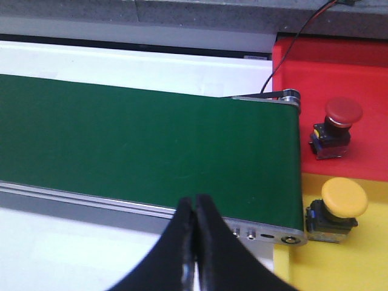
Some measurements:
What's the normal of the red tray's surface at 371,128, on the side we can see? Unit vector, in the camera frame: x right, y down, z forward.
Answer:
(-0.03, -0.60, -0.80)
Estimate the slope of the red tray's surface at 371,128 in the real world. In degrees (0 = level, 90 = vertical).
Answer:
1°
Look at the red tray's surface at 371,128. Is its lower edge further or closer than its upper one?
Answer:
Closer
